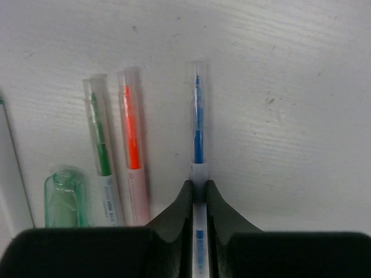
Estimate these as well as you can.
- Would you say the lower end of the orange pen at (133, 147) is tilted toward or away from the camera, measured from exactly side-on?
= away
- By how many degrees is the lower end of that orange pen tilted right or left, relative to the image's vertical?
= 6° right
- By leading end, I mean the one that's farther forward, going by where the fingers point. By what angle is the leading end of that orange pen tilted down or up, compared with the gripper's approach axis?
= 61° up
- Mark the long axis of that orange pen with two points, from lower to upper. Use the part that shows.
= (141, 225) and (124, 67)
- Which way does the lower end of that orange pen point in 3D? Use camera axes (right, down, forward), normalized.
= x=0.02, y=0.95, z=0.31
